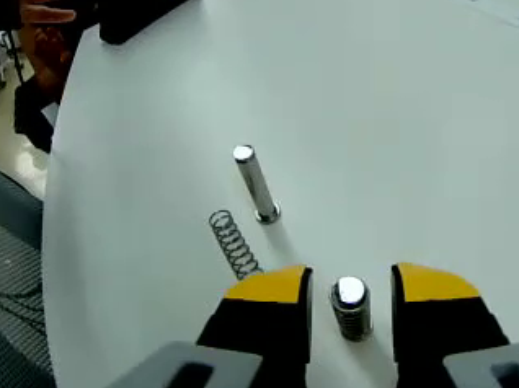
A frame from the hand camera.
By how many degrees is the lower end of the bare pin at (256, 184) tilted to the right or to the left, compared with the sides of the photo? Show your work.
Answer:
Ends: lower (272, 222); upper (241, 145)
Result: 22° right
